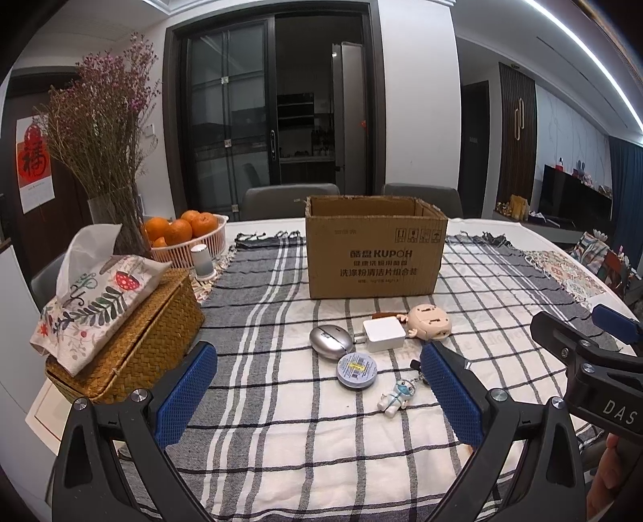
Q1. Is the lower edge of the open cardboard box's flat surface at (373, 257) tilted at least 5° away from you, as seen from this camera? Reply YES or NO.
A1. YES

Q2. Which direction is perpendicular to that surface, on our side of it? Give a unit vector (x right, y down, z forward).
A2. [0.00, 0.47, -0.88]

